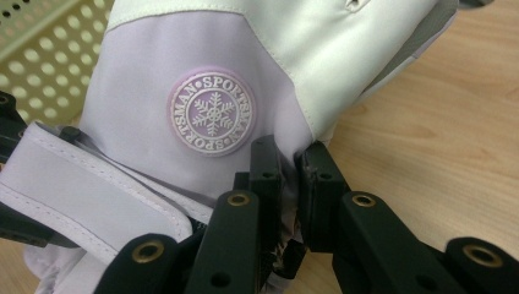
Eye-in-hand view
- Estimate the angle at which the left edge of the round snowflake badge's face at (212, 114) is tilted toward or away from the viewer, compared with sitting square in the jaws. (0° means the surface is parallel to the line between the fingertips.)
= 7° toward
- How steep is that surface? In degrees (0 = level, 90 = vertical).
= 46°
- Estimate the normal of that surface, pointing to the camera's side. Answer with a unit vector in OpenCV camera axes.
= x=0.13, y=0.25, z=-0.96
